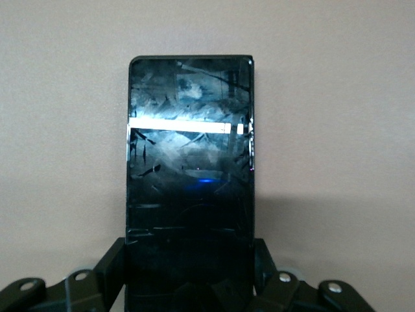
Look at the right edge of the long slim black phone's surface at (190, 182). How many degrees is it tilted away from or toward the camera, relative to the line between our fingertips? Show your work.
Normal (right, down, forward): [-0.03, -0.03, -1.00]
Line between the fingertips: [1.00, -0.01, 0.00]
Result: Toward by 2 degrees.
